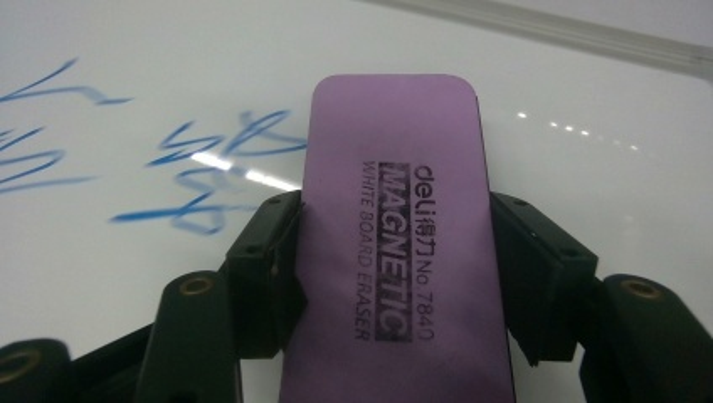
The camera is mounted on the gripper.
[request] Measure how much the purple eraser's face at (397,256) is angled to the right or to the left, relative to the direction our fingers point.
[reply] 4 degrees to the left.
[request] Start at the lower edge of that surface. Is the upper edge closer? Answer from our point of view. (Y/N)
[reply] N
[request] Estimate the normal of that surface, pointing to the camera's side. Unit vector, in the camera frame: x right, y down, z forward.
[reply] [-0.05, -0.34, -0.94]
